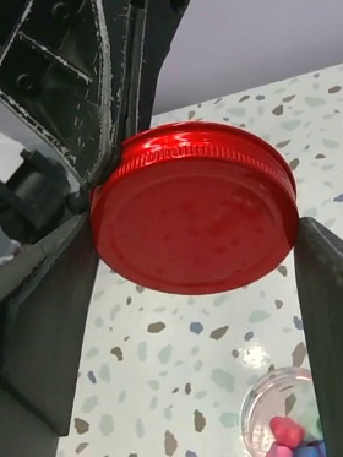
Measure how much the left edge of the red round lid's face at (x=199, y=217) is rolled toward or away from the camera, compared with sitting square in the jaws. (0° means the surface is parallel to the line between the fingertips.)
toward the camera by 1°
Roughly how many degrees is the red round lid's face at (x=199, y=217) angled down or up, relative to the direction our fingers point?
up by 11°
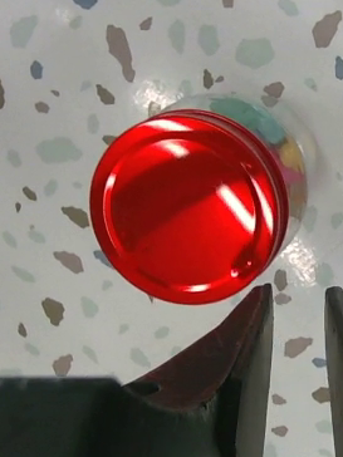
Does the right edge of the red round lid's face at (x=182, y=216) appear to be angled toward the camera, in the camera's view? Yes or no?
yes
